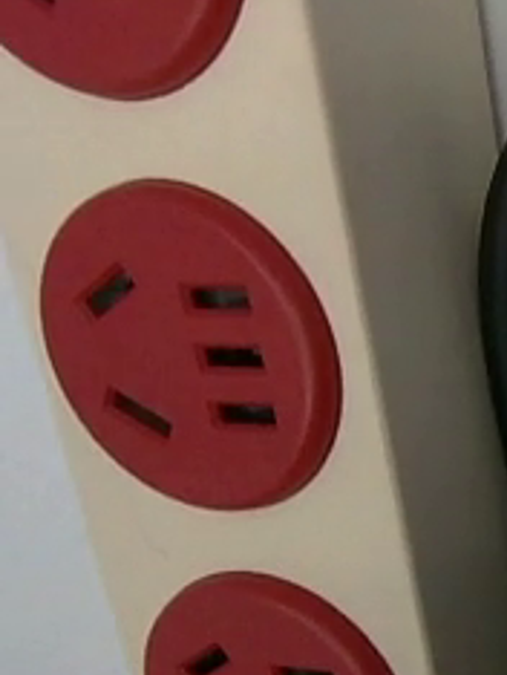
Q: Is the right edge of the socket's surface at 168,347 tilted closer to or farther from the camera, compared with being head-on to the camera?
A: closer to the camera
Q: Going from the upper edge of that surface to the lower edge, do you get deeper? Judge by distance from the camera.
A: yes
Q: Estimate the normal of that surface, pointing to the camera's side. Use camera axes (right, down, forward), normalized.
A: (-0.68, 0.22, -0.70)
